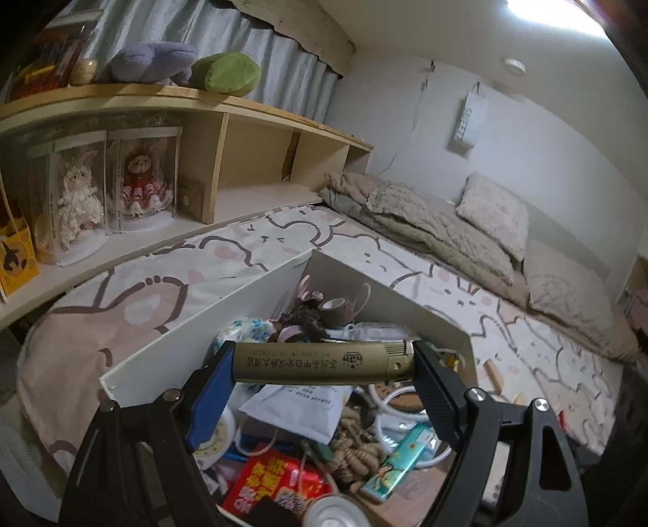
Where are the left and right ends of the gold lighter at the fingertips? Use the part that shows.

(232, 362) and (414, 360)

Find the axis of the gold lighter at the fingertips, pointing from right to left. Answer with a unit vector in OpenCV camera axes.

(-1.00, 0.02, 0.01)

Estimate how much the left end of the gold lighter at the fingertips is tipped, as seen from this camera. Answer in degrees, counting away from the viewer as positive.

1

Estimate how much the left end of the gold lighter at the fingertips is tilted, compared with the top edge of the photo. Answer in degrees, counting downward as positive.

1

